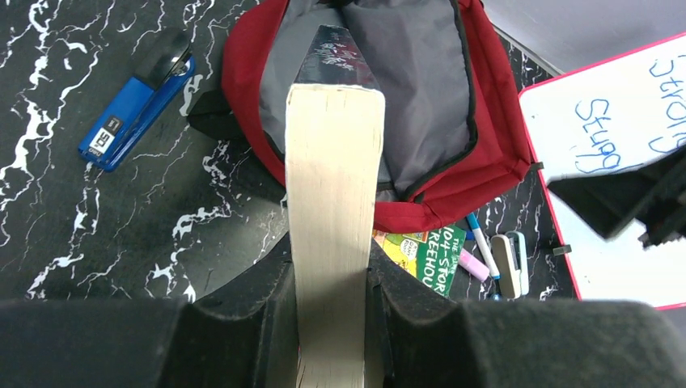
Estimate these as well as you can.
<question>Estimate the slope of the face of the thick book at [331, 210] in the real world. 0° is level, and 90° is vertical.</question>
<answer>40 degrees</answer>
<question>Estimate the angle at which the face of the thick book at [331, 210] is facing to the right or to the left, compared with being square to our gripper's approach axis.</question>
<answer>0 degrees</answer>
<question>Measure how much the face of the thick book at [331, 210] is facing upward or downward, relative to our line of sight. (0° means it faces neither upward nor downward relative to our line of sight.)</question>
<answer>27 degrees downward</answer>
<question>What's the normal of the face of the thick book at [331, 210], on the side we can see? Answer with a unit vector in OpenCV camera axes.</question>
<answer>(0.01, 0.41, -0.91)</answer>
